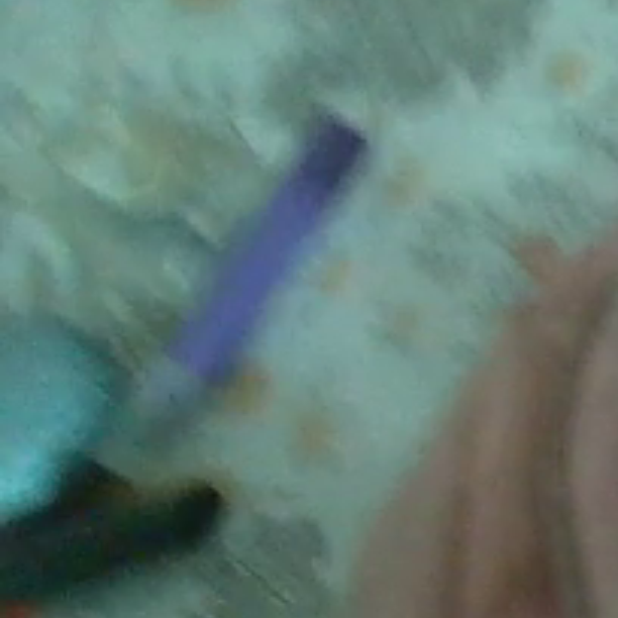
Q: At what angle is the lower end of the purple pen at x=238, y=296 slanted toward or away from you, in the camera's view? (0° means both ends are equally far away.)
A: Toward by 6 degrees.
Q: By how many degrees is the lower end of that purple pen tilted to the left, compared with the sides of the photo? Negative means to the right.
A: 34
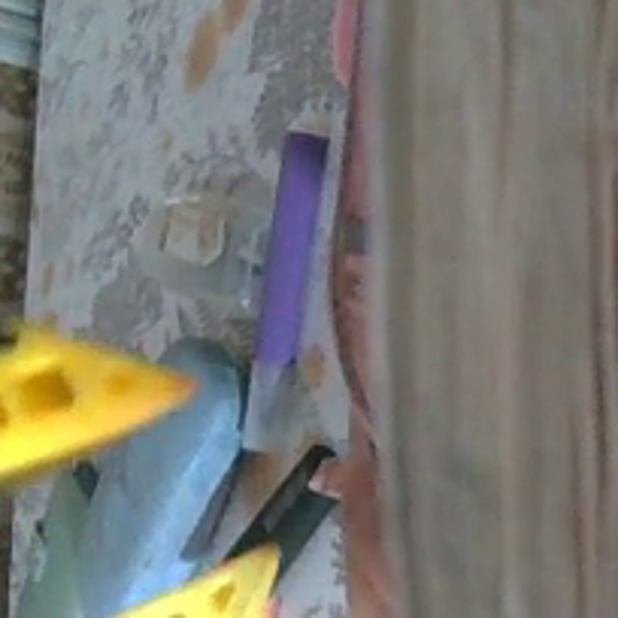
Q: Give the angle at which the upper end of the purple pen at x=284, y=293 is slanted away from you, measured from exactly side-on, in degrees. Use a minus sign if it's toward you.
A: 1
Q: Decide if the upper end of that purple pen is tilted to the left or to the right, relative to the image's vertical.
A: Right.
